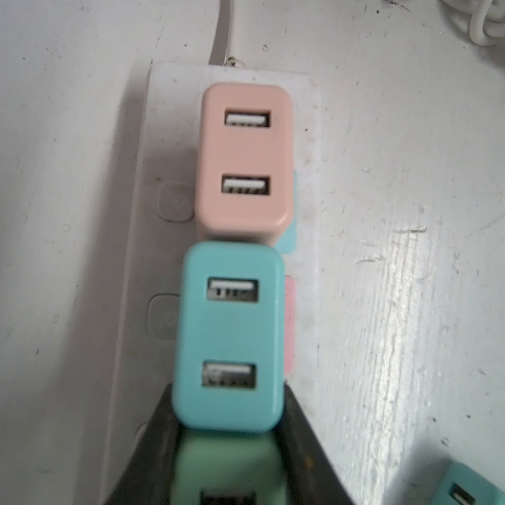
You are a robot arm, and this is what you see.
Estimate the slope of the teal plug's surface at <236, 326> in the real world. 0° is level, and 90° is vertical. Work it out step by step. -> Normal (right, down, forward): [0.09, -0.15, -0.98]
Up: [0.11, -0.10, -0.99]
Result: 3°
